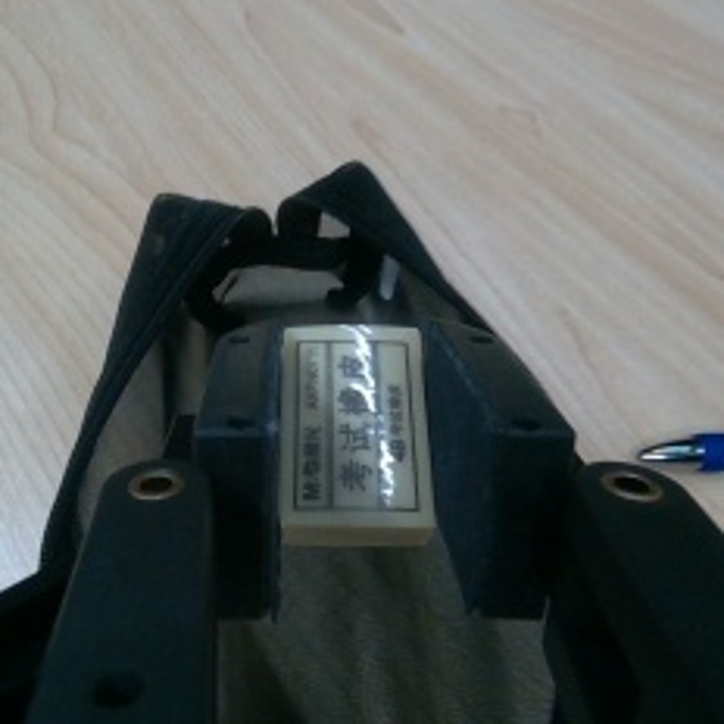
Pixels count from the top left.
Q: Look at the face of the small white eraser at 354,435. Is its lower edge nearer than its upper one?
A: Yes
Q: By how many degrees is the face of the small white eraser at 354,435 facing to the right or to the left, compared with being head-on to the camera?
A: 7° to the right
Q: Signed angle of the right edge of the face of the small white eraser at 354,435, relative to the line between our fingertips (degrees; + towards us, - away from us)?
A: -1
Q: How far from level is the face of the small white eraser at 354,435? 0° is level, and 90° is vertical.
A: 3°
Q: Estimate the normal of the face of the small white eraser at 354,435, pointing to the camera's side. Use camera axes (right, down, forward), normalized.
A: [0.12, -0.50, -0.86]
